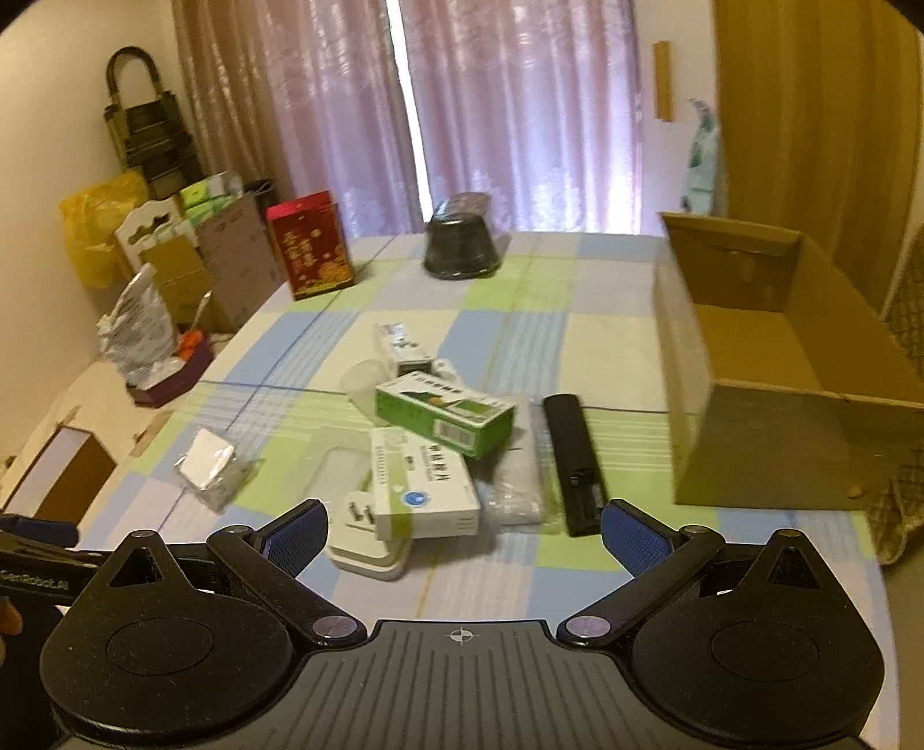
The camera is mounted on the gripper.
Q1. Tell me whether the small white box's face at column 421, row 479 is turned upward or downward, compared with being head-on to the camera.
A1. up

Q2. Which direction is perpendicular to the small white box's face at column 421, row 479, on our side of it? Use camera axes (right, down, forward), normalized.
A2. [0.06, -0.93, -0.37]

